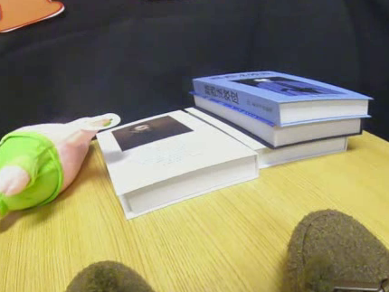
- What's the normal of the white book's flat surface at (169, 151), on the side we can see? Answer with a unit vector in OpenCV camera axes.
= (-0.16, -0.90, -0.40)
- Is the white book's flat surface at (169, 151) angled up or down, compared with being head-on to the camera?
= up
